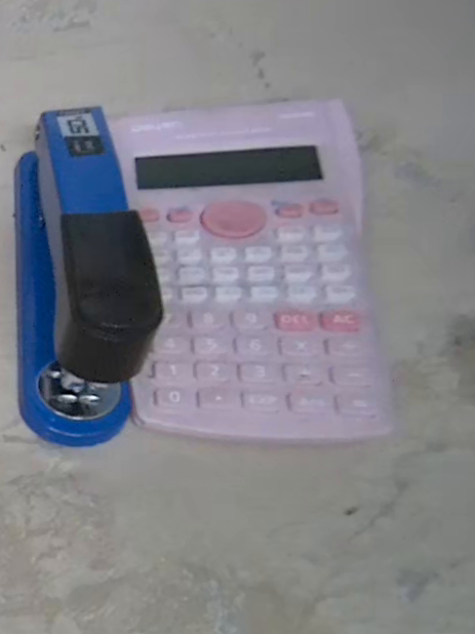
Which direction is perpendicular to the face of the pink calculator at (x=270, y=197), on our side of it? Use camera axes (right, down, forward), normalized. x=0.32, y=-0.55, z=-0.77
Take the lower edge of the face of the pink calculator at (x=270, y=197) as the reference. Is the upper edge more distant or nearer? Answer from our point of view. More distant
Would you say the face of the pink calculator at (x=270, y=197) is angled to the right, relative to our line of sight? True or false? True
